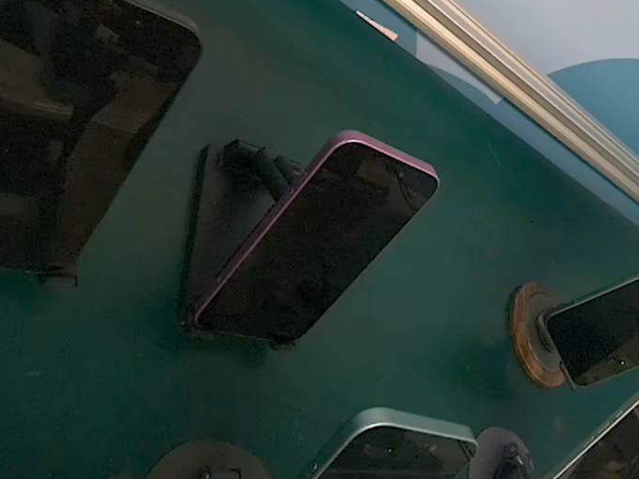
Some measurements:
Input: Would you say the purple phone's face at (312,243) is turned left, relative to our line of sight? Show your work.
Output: Normal (right, down, forward): x=0.16, y=0.76, z=-0.64
Result: No.
